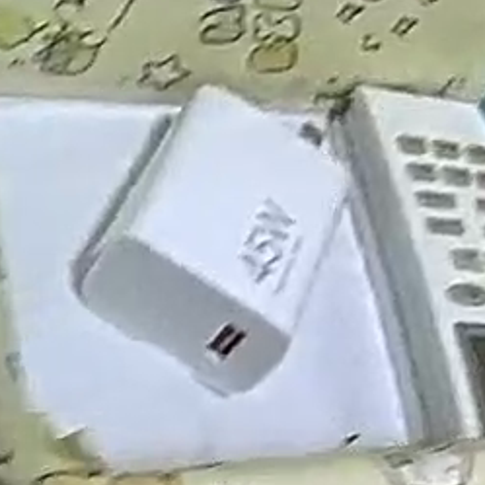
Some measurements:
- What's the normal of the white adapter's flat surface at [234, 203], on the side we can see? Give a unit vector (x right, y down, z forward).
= (0.41, -0.56, -0.72)
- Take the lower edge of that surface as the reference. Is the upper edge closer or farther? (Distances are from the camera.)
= Farther.
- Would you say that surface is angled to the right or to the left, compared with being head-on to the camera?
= To the right.
